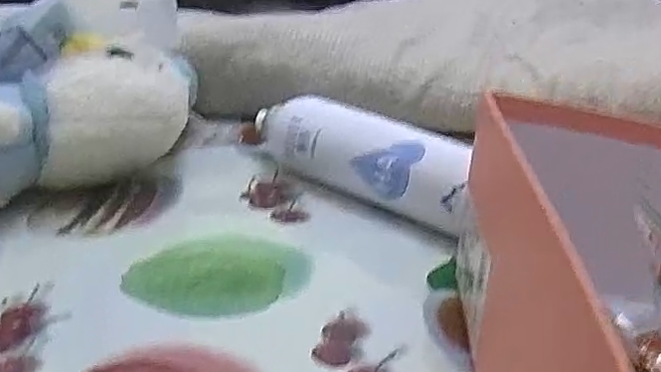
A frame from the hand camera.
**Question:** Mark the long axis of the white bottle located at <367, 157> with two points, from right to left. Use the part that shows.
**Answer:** <474, 202> and <257, 117>

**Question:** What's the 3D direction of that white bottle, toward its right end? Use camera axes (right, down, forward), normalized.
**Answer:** x=0.74, y=0.33, z=-0.58

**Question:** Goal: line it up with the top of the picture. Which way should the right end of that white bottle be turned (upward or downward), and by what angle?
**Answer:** Turn it up by 22 deg.

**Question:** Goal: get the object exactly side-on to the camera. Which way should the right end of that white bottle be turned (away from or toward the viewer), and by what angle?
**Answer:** Turn it away from the viewer by 35 deg.

